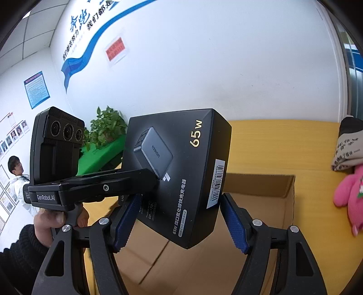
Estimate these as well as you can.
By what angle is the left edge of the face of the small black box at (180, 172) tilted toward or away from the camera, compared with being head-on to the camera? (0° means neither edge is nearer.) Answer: away by 33°
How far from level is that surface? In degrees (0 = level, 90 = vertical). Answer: 48°
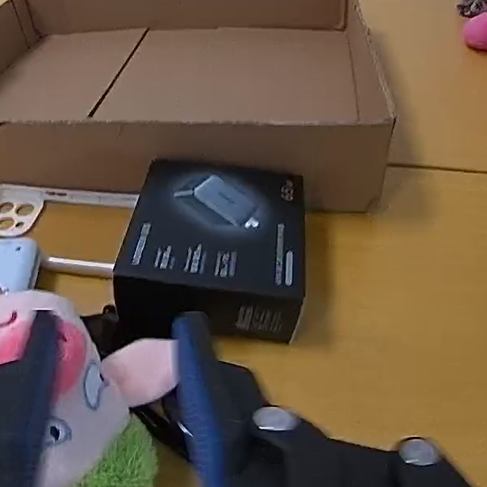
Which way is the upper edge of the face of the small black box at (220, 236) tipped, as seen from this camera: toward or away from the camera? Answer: away
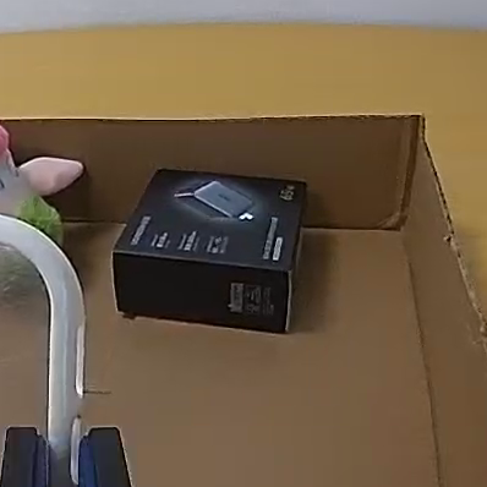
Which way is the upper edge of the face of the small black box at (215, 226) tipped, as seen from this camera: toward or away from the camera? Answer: away
